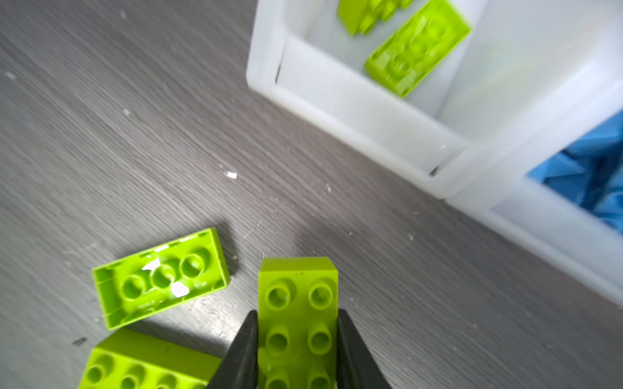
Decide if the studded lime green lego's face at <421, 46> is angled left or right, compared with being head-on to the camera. Right.
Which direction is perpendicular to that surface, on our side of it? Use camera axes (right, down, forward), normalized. x=0.11, y=-0.05, z=-0.99
